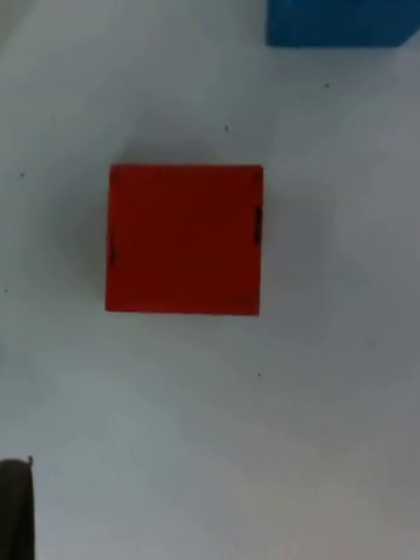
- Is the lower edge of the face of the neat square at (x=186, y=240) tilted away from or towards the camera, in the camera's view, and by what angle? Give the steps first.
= Normal (right, down, forward): [0.11, -0.03, -0.99]
Result: 5° towards the camera
